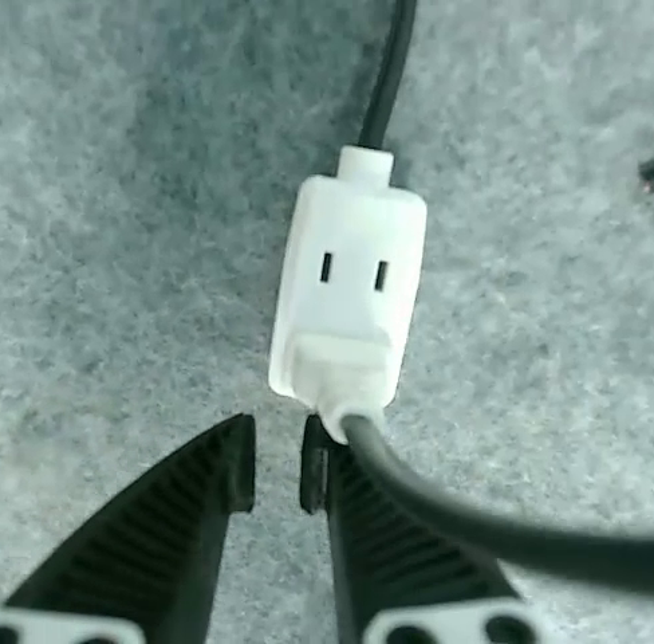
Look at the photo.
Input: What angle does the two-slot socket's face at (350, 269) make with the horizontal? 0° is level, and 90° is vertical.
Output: 2 deg.
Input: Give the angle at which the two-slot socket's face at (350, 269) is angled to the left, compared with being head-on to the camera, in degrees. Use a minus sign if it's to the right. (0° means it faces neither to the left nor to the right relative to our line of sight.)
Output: -6
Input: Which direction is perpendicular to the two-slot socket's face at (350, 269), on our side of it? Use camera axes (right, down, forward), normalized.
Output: [0.06, 0.20, -0.98]
